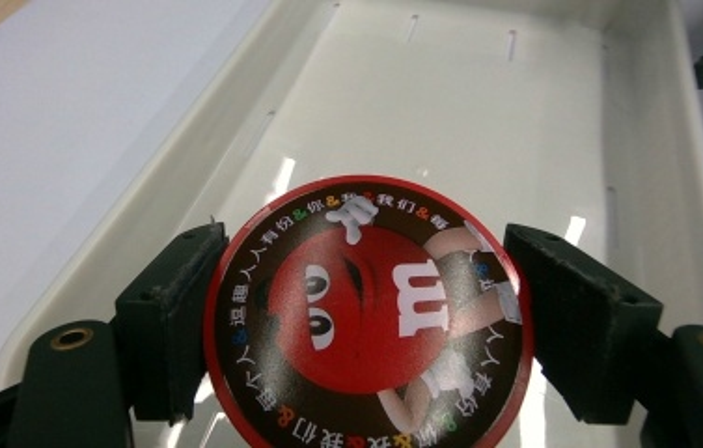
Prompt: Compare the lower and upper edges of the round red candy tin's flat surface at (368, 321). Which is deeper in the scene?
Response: upper

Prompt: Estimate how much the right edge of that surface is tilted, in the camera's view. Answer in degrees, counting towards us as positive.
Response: -5

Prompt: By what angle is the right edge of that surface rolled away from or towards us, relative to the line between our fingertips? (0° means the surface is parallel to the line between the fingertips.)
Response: 0 deg

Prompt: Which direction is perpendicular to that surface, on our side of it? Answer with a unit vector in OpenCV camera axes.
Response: (0.04, -0.41, -0.91)

